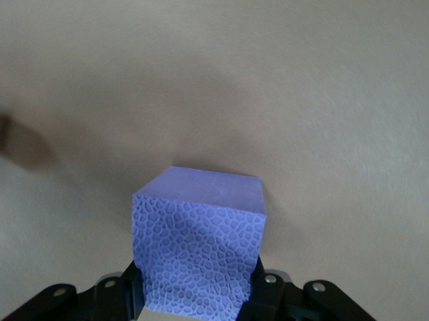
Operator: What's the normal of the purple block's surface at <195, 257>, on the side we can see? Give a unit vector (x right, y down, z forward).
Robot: [-0.13, 0.19, -0.97]
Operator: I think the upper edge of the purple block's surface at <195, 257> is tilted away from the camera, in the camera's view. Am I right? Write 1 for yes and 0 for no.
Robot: 0
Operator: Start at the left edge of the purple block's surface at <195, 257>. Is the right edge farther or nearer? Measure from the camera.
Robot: Nearer
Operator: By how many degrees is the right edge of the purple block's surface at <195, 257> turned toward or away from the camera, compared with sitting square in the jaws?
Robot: Toward by 8°
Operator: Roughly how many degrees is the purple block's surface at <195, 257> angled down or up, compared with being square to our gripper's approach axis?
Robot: Down by 4°
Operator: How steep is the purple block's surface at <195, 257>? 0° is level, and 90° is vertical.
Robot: 1°
